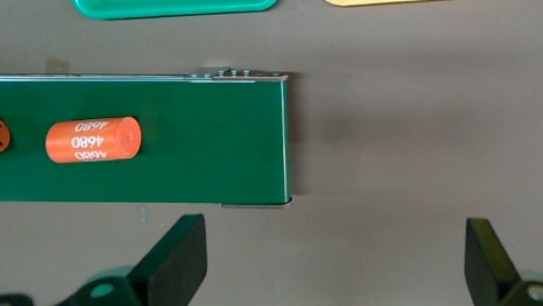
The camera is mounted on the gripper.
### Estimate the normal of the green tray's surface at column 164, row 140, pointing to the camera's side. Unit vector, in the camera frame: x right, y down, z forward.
[-0.20, 0.37, -0.91]

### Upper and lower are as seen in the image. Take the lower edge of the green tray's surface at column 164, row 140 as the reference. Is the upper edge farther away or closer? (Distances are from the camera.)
closer

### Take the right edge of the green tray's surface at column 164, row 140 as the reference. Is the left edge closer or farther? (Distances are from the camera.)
farther

